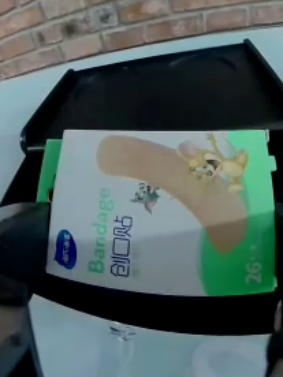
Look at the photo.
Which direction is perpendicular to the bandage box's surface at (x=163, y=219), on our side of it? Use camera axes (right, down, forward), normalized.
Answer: (-0.18, -0.10, -0.98)
